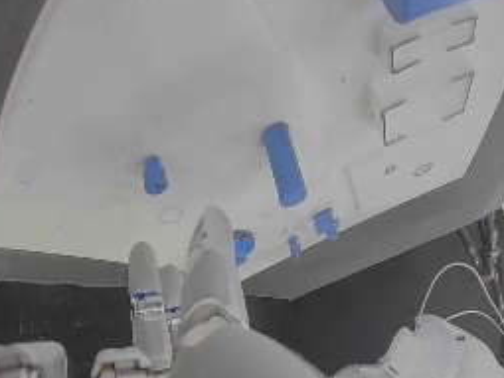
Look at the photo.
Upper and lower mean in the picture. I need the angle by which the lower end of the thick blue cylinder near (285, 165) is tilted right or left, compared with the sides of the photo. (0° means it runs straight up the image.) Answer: 17° right.
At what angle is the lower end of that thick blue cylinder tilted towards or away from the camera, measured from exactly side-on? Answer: 29° towards the camera.
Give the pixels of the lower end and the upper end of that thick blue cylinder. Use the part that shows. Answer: (296, 204) and (272, 125)
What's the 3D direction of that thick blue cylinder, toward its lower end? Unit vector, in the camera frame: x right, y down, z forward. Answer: [0.27, 0.85, -0.45]
